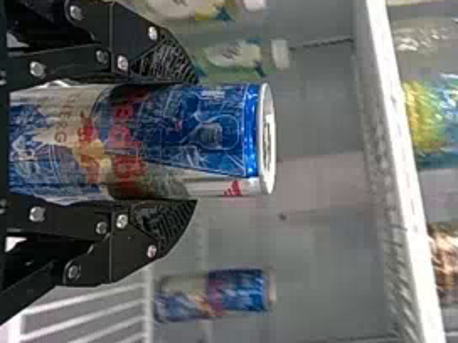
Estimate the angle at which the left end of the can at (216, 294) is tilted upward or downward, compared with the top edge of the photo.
downward by 8°
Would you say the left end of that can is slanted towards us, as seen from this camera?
no
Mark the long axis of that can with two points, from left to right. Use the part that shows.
(154, 303) and (274, 286)
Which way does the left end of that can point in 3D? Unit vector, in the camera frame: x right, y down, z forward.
(-0.93, 0.16, 0.32)
